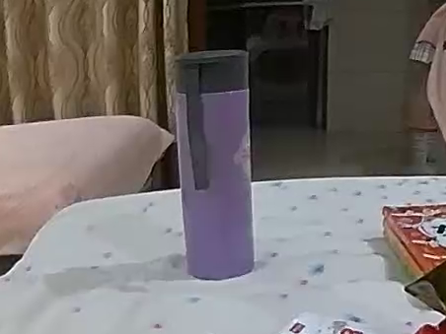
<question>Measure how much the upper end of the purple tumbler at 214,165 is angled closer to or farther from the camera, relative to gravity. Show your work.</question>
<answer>Ends: upper 211,52; lower 221,279
Axis, lower to upper (right, down, forward): (-0.05, -0.96, -0.26)
Up: (-0.06, -0.97, -0.25)
Result: 1 degree closer to the camera.</answer>
